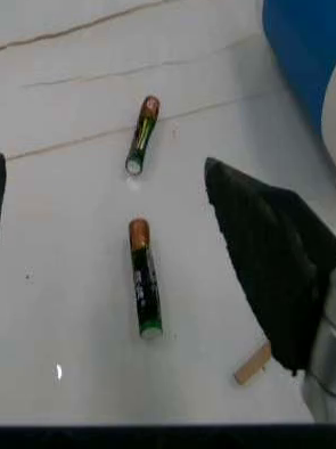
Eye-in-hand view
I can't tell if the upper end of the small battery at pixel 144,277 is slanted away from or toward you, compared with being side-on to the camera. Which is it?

away from me

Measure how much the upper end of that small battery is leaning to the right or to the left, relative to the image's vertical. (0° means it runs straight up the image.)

6 degrees to the left

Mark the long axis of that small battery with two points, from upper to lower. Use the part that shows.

138,218 and 151,338

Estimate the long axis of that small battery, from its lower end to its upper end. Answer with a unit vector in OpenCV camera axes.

[-0.16, -0.83, 0.54]

